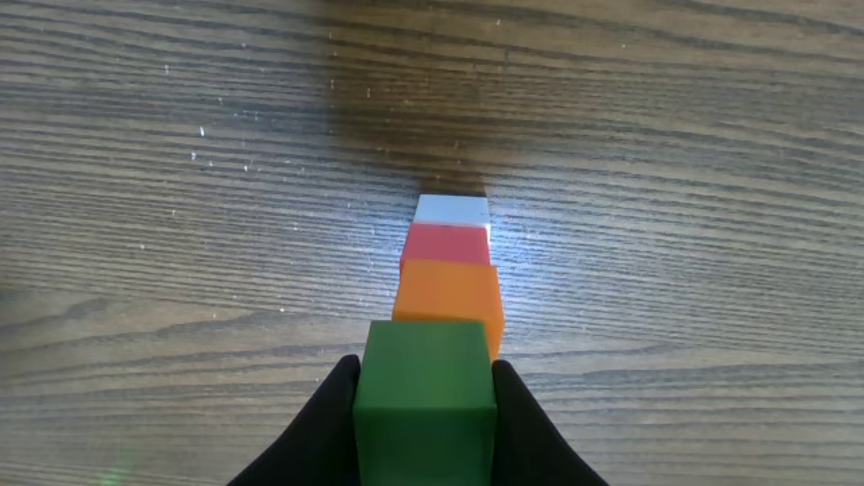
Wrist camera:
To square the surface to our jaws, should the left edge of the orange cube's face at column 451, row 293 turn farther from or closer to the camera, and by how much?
0 degrees.

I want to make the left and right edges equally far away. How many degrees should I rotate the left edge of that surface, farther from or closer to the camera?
Turn it farther from the camera by 4 degrees.

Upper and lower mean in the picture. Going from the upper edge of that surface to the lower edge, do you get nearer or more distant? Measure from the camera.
Nearer.

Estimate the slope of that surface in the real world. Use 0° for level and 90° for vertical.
77 degrees.

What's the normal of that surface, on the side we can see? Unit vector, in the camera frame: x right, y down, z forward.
(0.02, -0.79, -0.61)

